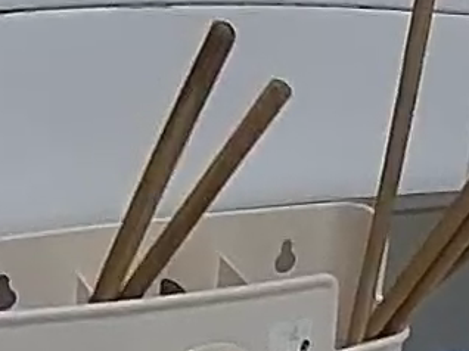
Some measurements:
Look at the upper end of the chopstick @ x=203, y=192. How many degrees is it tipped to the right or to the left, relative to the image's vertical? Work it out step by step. Ends: upper x=284, y=82; lower x=124, y=305
Result: 36° right
